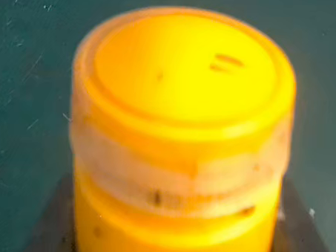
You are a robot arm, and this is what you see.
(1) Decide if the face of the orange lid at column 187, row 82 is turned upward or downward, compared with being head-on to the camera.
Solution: up
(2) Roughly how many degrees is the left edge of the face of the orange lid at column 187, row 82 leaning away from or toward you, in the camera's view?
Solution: toward by 6°
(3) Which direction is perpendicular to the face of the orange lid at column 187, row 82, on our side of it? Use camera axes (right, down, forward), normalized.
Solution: (0.05, -0.64, -0.77)
